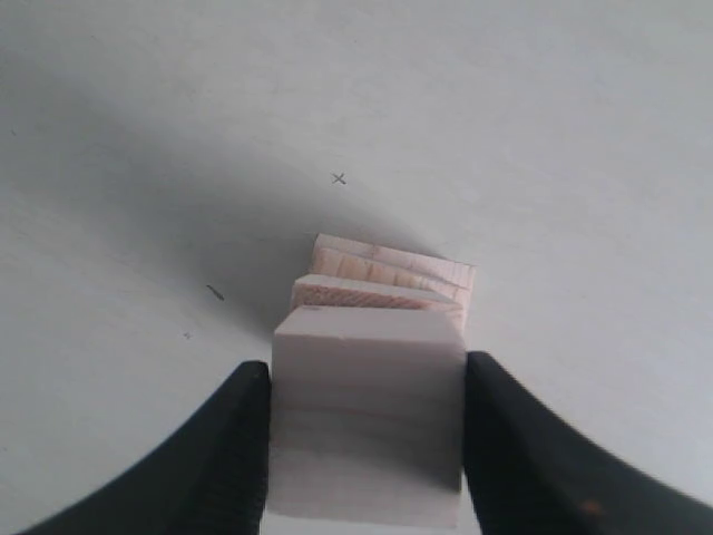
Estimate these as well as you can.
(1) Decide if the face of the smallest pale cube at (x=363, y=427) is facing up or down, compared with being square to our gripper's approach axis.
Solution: up
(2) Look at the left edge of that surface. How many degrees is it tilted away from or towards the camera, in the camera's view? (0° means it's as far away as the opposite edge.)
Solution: 2 degrees away from the camera
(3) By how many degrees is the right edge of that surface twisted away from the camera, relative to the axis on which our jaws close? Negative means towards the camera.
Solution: -4
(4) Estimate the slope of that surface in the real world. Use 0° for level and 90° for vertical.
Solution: 2 degrees
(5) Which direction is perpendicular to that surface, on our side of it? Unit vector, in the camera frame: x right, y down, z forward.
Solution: (-0.04, 0.06, -1.00)
